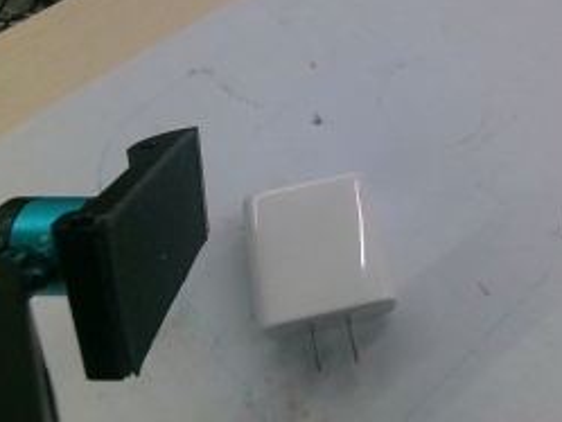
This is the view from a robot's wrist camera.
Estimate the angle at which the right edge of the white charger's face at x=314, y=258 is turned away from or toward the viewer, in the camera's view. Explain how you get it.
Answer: Normal (right, down, forward): [-0.16, -0.40, -0.90]
Result: toward by 6 deg
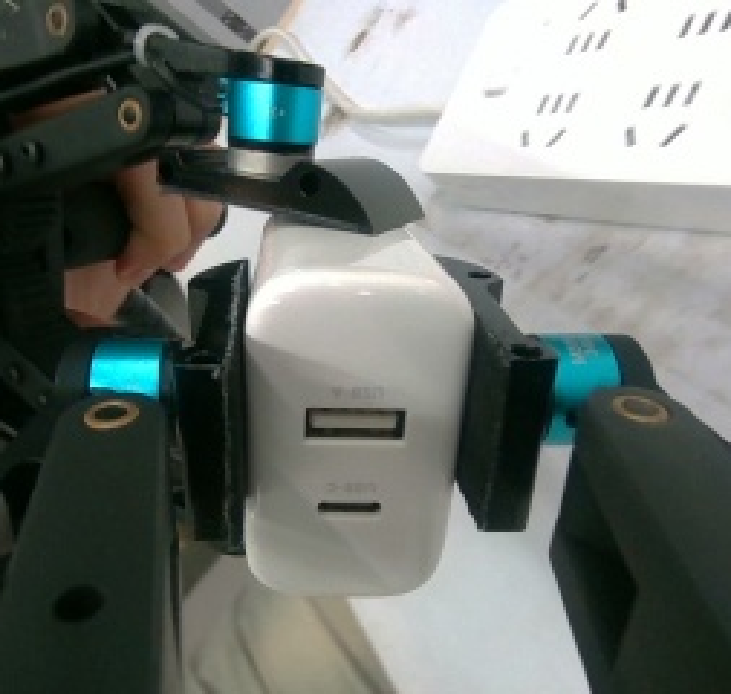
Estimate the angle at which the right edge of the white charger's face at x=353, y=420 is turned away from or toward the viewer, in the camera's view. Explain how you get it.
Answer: Normal (right, down, forward): [0.13, 0.48, -0.87]
Result: away by 8 deg
